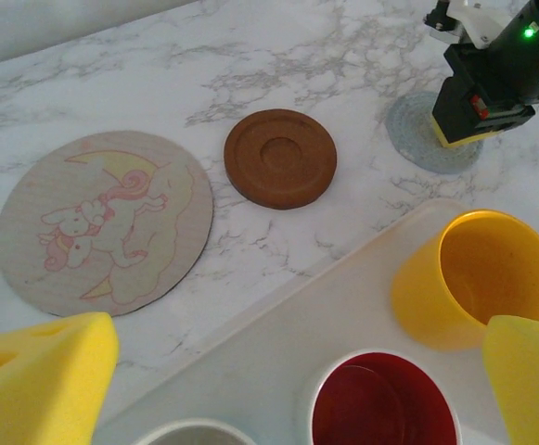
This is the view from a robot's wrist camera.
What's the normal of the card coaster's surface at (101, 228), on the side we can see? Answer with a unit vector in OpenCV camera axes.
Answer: (0.02, -0.42, -0.91)
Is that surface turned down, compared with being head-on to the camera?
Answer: no
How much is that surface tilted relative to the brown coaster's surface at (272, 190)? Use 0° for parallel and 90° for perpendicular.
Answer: 1°
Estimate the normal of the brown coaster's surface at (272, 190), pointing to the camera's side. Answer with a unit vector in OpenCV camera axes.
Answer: (0.03, -0.40, -0.91)
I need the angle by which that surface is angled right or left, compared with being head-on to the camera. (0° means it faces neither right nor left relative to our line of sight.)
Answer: right by 3°
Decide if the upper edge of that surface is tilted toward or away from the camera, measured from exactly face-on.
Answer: away from the camera
